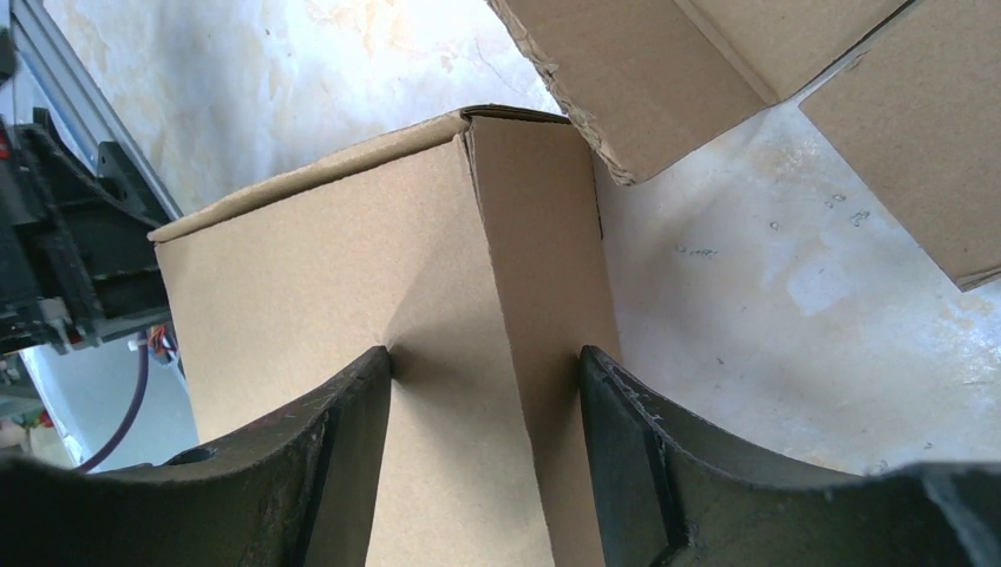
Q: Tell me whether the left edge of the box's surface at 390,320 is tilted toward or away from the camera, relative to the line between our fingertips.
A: away from the camera
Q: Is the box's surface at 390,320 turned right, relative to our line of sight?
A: nope
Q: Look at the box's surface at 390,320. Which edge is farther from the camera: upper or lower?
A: the lower edge
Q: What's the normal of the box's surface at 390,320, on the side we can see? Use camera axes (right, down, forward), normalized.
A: x=-0.52, y=0.18, z=-0.84
